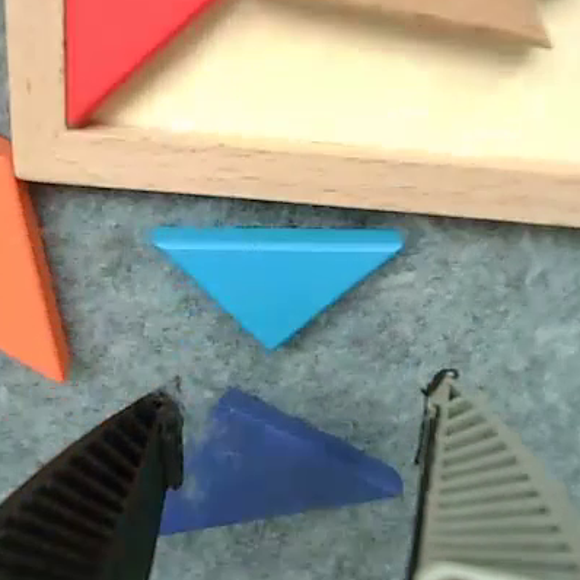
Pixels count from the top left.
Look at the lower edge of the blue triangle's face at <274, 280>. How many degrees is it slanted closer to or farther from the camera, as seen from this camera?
farther from the camera by 29 deg
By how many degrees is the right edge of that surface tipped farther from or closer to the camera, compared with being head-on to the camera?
farther from the camera by 4 deg
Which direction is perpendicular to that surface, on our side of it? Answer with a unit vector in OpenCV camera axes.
x=0.08, y=0.49, z=-0.87
